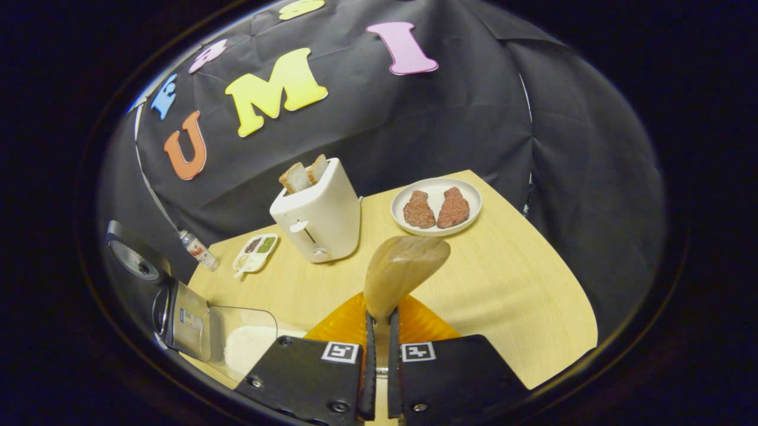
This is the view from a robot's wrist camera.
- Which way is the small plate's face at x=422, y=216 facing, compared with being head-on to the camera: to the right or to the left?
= Left
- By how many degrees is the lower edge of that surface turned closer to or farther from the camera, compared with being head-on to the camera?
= Closer by 47°
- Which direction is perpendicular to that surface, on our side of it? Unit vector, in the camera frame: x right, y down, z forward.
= (-0.33, -0.73, -0.60)
